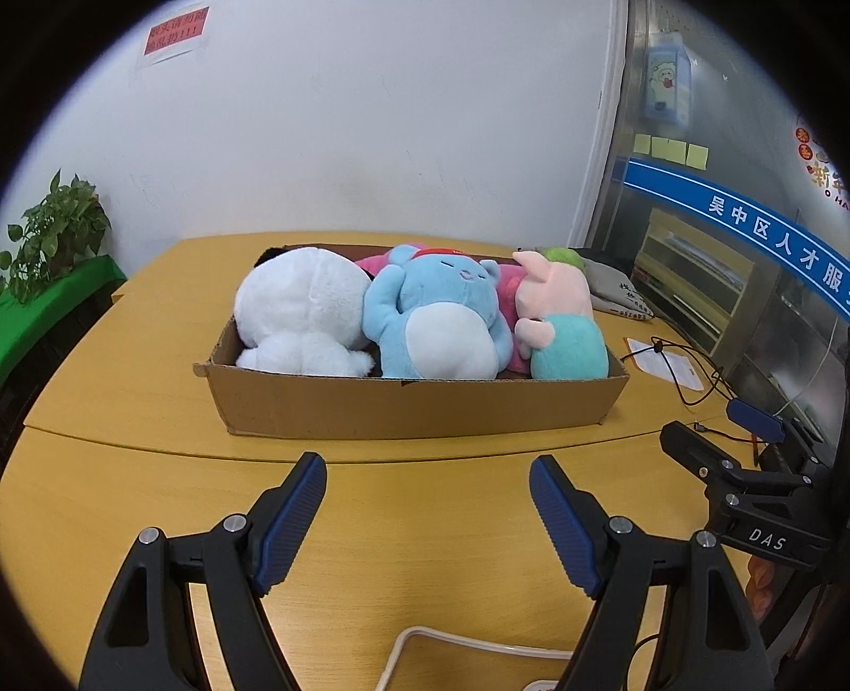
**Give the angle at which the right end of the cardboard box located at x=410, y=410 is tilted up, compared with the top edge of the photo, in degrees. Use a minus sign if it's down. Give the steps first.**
Ends: right x=628, y=400; left x=192, y=406
Result: 1

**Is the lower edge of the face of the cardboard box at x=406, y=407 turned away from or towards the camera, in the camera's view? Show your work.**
Normal (right, down, forward): (0.16, 0.61, -0.78)
Result: away

